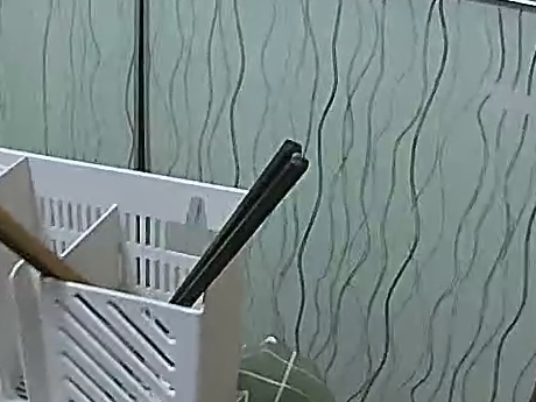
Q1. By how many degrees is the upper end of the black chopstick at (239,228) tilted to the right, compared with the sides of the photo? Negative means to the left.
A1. 38

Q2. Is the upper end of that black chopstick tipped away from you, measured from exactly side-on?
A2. Nope

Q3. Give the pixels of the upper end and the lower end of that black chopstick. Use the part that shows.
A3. (301,148) and (177,308)

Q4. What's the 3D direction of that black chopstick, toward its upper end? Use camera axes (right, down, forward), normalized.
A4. [0.47, -0.60, -0.65]

